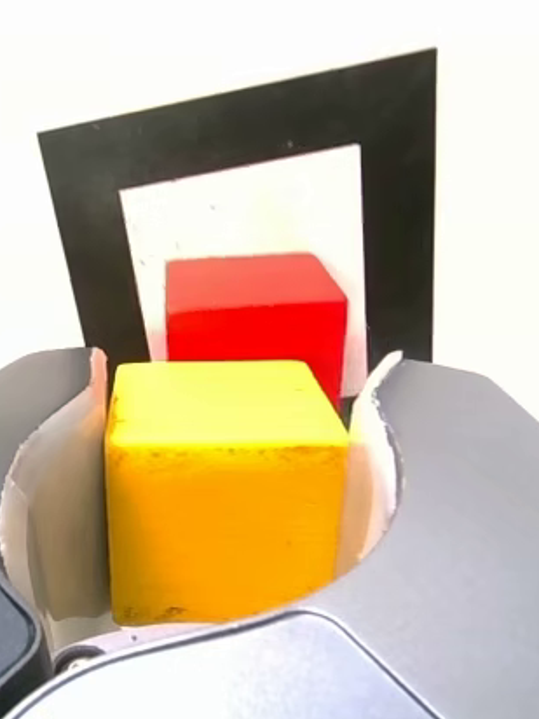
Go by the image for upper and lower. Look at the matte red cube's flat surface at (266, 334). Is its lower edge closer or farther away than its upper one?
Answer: Farther away.
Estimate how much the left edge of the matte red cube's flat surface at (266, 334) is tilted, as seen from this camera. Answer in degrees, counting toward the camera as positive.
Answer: 9
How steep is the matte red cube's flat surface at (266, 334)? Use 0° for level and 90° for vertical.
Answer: 3°.
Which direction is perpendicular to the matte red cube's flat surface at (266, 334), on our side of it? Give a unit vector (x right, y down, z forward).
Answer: x=0.16, y=0.35, z=-0.92
